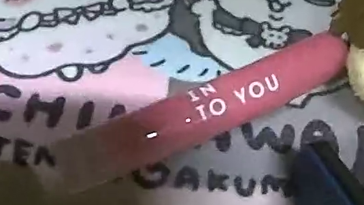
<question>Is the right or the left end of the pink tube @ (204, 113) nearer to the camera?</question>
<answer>left</answer>
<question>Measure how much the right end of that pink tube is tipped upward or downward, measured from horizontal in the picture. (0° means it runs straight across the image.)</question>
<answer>23 degrees up</answer>
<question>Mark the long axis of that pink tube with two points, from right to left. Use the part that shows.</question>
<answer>(347, 45) and (57, 170)</answer>
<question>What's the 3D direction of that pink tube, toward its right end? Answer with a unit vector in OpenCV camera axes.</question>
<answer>(0.90, -0.37, 0.22)</answer>
